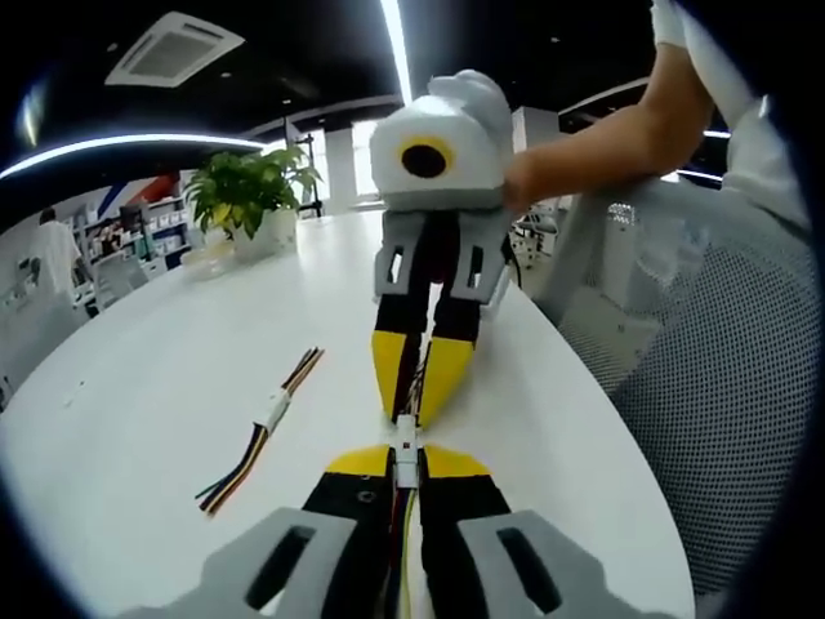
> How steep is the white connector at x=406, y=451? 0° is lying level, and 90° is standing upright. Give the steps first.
Ends: lower x=407, y=488; upper x=406, y=414
Axis, upper to lower (right, down, forward): x=0.03, y=0.36, z=-0.93
Up: x=-0.05, y=-0.90, z=-0.42
Result: 4 degrees
